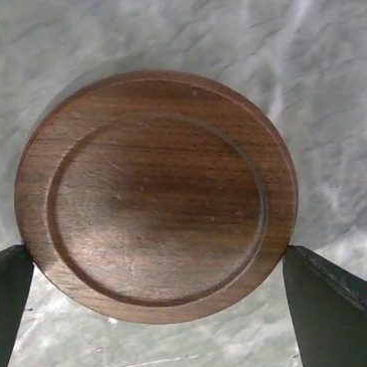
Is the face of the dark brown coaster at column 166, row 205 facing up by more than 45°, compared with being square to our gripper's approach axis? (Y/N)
N

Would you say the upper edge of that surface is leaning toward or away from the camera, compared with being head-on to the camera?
toward the camera

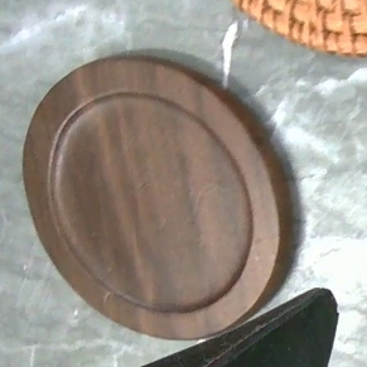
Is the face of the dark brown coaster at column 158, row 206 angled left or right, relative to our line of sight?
left

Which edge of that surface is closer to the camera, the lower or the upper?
the upper edge

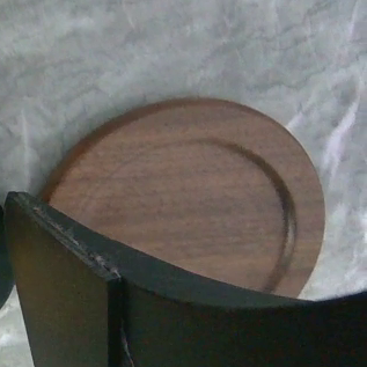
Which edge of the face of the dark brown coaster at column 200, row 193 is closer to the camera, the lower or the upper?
the upper edge

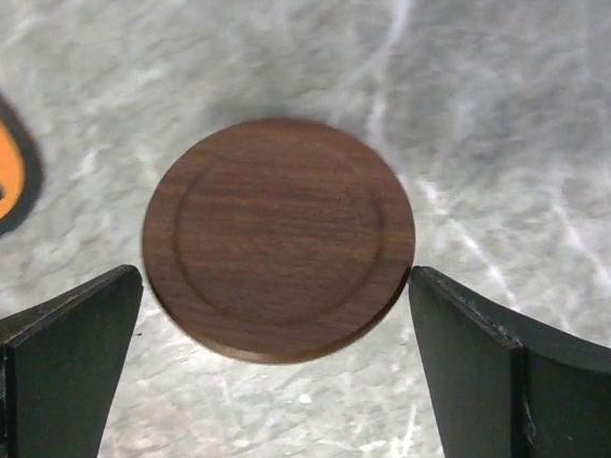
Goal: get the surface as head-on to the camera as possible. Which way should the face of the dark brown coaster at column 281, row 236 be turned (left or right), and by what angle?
turn it 1° left

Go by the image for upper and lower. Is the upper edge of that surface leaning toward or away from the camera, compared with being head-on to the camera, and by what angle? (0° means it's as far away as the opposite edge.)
5° away from the camera

